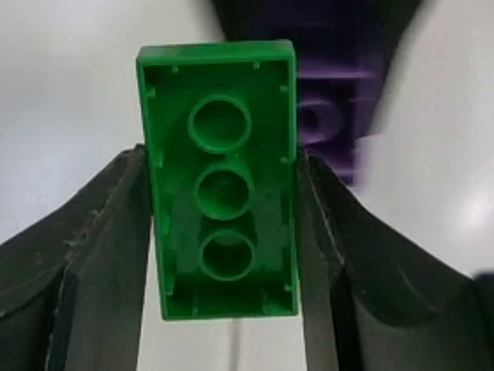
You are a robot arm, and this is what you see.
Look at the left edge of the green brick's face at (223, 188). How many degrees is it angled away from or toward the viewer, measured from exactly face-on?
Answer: Away from the viewer by 2°.
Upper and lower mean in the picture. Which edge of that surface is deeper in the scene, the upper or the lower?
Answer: The lower edge.
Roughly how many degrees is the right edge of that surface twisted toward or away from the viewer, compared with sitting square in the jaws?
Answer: Away from the viewer by 1°.
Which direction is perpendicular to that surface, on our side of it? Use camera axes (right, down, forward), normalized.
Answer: [0.01, 0.55, -0.83]
